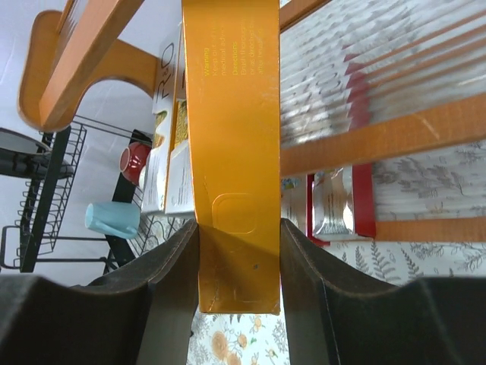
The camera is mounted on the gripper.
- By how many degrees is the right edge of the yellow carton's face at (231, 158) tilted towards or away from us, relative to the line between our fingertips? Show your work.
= Normal (right, down, forward): x=-0.01, y=0.18, z=-0.98
Line between the fingertips: x=1.00, y=0.00, z=-0.01
Result: 0°
